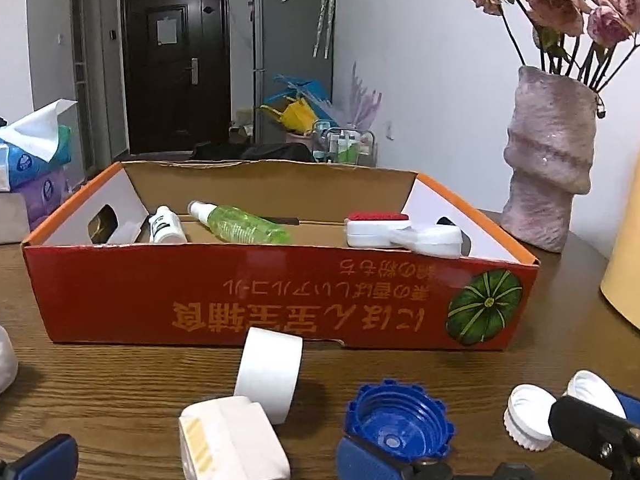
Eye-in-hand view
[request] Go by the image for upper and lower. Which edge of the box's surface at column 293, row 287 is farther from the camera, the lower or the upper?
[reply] The lower edge.
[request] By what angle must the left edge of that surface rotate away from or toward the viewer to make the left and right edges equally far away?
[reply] Turn it away from the viewer by 7°.
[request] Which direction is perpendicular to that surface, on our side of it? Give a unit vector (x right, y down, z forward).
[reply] [0.17, 0.44, -0.88]
